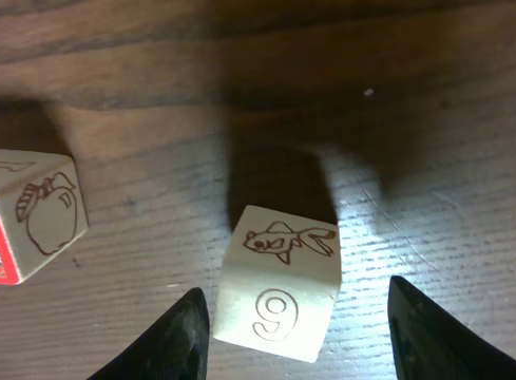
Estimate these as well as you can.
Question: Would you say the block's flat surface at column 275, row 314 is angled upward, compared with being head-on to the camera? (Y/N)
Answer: N

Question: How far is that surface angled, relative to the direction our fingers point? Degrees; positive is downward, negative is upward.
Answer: -3

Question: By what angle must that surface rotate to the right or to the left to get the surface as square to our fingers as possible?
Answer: turn it right by 6°

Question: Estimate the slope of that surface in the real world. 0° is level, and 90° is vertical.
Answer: 2°

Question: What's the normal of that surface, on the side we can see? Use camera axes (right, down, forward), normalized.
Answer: x=-0.20, y=0.36, z=-0.91

